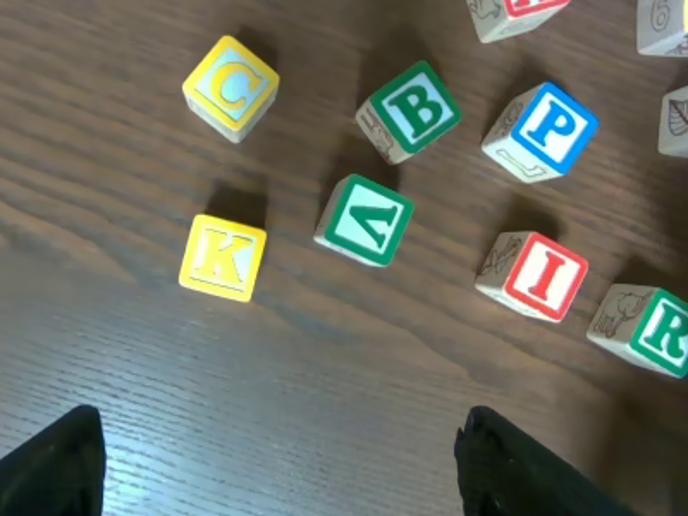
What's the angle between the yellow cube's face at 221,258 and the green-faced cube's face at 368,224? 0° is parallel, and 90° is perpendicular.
1°

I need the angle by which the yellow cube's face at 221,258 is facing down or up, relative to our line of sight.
3° down

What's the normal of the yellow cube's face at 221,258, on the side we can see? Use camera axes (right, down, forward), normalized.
x=0.18, y=0.04, z=-0.98

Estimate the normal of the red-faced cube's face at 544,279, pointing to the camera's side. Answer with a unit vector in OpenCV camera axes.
x=0.17, y=0.03, z=-0.99

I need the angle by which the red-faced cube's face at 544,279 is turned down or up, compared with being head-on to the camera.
4° down

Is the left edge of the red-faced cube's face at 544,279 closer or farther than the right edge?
closer

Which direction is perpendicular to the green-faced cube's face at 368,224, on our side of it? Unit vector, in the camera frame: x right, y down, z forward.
x=0.18, y=0.02, z=-0.98

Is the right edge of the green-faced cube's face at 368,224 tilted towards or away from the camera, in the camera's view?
away

